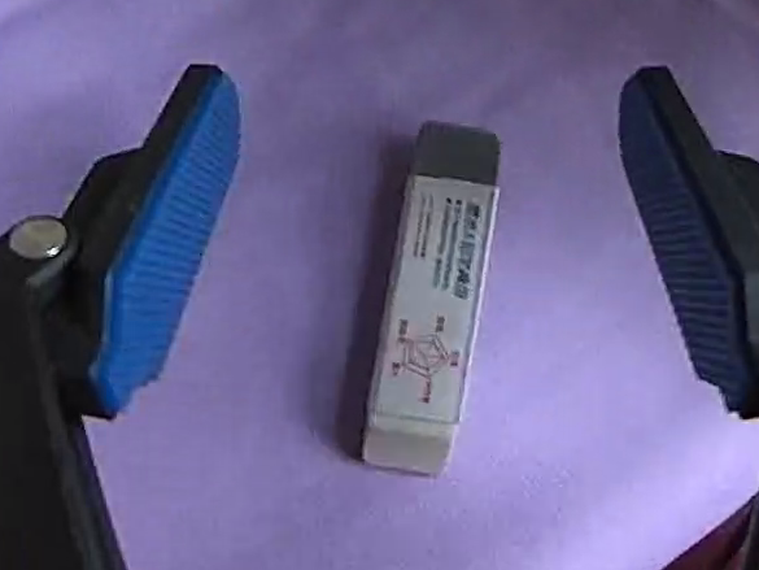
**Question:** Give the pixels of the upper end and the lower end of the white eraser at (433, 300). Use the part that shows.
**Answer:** (462, 126) and (402, 470)

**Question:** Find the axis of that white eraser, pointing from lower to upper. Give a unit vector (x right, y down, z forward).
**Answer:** (0.18, -0.98, 0.03)

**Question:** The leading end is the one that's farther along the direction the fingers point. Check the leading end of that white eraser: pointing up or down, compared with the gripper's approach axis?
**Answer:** up

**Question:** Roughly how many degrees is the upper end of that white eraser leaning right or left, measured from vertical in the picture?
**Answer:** 10° right

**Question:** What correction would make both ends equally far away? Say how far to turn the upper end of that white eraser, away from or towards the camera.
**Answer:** turn it 1° towards the camera

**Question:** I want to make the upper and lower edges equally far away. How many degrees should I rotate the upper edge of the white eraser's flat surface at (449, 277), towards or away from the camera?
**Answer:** turn it 3° towards the camera

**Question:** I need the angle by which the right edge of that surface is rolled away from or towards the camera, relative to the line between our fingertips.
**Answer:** 2° away

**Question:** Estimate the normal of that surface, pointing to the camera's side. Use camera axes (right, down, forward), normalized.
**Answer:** (-0.03, -0.05, -1.00)

